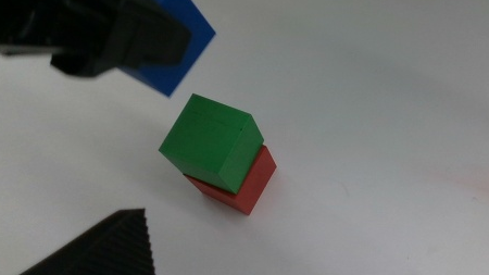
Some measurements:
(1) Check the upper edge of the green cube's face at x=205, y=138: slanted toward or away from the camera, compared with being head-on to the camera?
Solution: Away
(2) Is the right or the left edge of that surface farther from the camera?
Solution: Left
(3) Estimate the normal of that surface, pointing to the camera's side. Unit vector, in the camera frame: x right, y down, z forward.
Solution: [-0.21, -0.37, -0.91]
